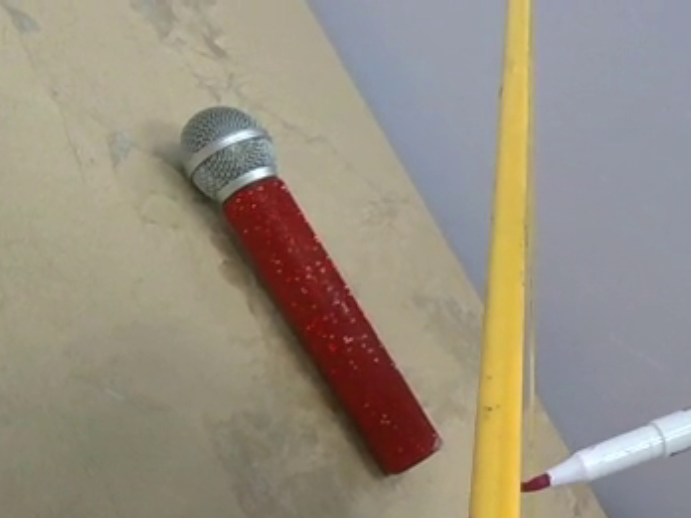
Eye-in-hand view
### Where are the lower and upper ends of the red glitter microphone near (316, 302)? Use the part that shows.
(417, 463) and (198, 113)

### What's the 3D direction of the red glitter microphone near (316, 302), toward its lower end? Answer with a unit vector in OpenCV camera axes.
[0.50, 0.85, -0.15]

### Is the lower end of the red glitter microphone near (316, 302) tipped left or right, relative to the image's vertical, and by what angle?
right by 32 deg

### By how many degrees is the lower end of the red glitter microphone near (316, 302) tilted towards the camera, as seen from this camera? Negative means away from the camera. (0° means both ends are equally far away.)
8

